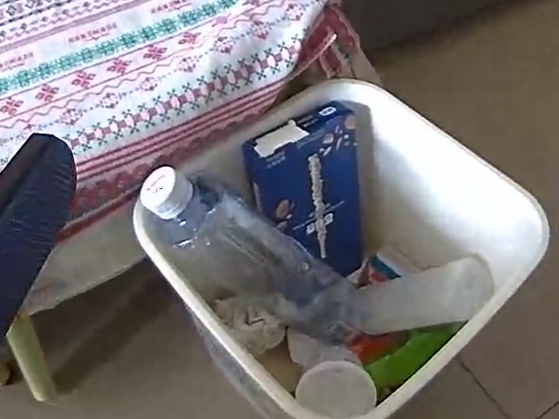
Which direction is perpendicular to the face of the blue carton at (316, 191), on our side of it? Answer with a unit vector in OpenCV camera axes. x=0.57, y=0.49, z=-0.66
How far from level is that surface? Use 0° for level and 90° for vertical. 73 degrees
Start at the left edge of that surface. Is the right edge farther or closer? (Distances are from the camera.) Farther
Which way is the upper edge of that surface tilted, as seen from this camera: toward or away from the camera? Toward the camera
